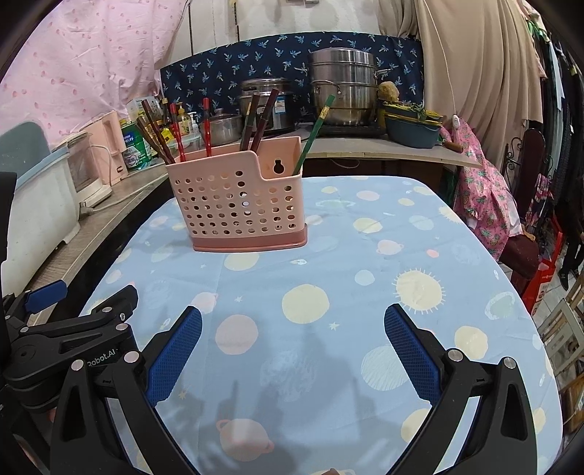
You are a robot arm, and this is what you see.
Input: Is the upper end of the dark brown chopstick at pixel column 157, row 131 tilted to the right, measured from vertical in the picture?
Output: nope
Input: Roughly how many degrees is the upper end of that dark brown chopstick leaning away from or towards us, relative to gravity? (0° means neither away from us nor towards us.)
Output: 4° away
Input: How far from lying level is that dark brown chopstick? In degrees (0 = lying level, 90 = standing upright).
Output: 79°
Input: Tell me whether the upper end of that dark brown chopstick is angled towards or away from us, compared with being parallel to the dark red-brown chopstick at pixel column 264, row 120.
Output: away
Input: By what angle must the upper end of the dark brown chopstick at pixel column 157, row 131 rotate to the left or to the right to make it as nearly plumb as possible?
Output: turn it 11° right
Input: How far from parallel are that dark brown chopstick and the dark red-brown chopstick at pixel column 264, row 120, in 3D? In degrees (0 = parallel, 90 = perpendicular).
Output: 38°
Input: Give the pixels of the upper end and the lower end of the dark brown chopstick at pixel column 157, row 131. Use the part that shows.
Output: column 143, row 100 and column 172, row 163
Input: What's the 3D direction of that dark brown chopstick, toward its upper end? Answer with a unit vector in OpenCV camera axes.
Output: x=-0.29, y=-0.75, z=-0.60
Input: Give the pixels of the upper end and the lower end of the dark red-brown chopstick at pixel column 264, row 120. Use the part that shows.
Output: column 276, row 89 and column 253, row 151
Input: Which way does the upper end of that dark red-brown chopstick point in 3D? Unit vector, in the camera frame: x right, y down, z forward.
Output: x=0.36, y=-0.73, z=-0.58
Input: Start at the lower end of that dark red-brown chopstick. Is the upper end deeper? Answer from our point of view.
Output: nope
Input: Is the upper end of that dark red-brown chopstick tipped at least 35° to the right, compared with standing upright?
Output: nope
